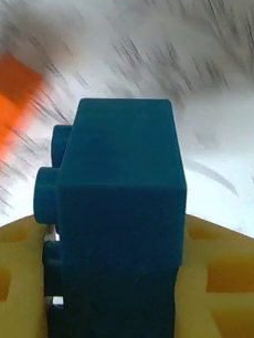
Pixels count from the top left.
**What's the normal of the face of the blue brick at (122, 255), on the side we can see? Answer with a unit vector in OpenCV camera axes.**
(0.01, 0.44, -0.90)

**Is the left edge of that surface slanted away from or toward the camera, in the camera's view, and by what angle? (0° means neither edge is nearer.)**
away from the camera by 1°

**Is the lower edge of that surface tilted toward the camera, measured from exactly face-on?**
no

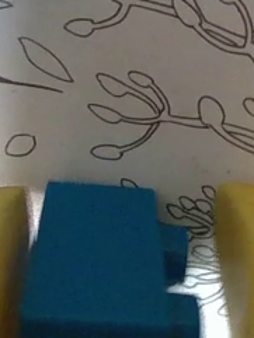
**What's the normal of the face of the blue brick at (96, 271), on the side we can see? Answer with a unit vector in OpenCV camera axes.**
(0.03, -0.84, -0.54)

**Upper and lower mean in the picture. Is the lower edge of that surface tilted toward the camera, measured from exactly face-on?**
yes

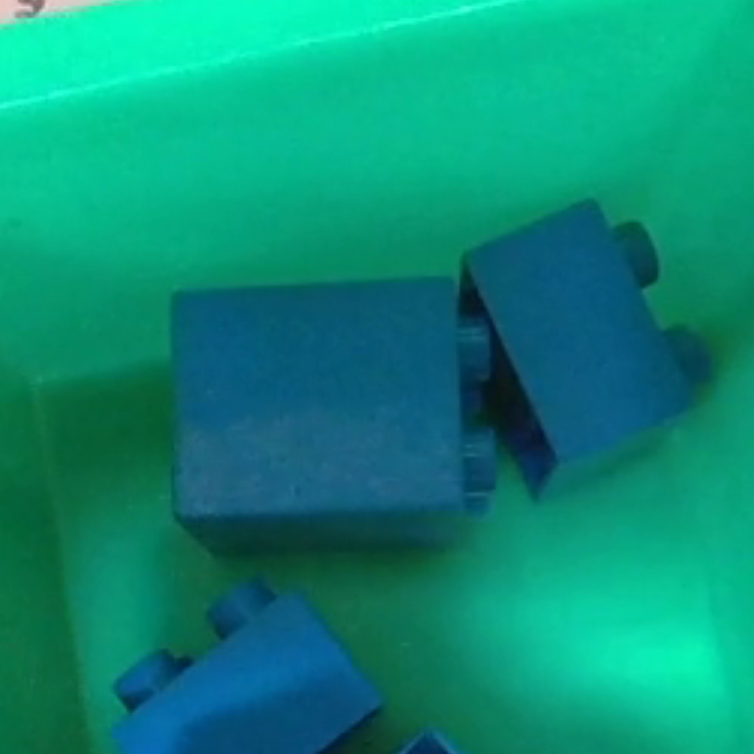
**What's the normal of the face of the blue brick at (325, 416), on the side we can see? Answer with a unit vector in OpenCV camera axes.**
(-0.02, -0.27, -0.96)

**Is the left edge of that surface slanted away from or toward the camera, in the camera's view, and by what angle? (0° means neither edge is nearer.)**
away from the camera by 4°

